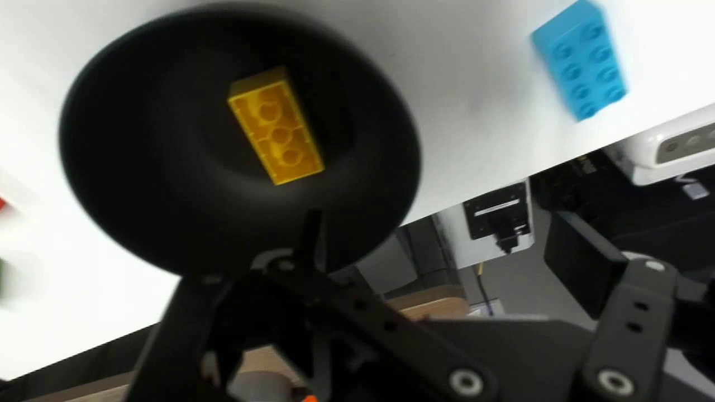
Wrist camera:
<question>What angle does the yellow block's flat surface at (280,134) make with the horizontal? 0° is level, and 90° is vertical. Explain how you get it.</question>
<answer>Normal (right, down, forward): (0.13, 0.65, -0.75)
Up: (0.09, 0.66, -0.74)
Result: 3°</answer>
